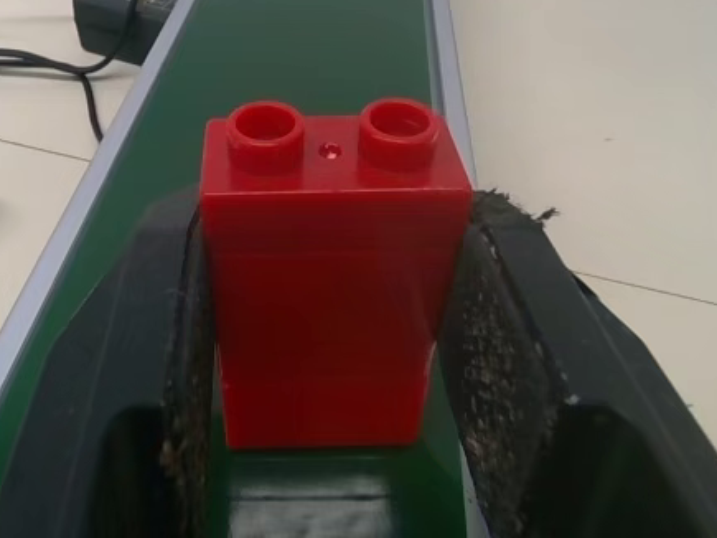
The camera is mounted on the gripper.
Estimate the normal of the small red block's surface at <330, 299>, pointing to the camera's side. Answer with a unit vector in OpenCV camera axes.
(0.10, 0.70, -0.71)
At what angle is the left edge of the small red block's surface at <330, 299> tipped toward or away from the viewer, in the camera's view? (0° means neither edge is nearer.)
Toward by 6°
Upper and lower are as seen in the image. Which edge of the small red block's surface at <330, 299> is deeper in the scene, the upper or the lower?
Lower
